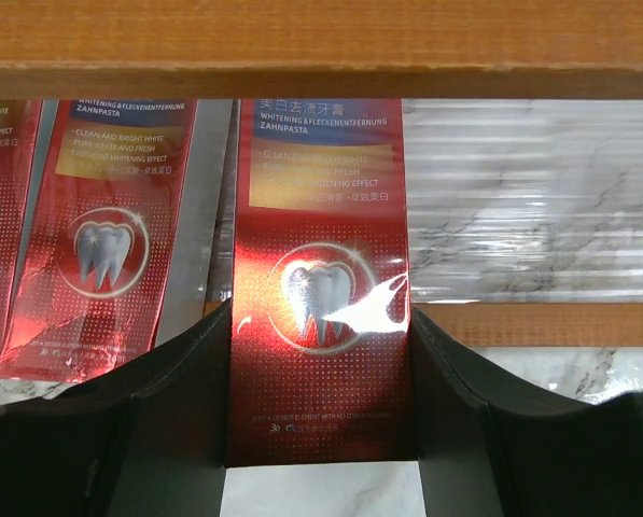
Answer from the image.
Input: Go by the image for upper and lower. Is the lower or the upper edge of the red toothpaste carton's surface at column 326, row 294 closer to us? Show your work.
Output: Normal (right, down, forward): (0.05, -0.25, -0.97)
Result: Lower.
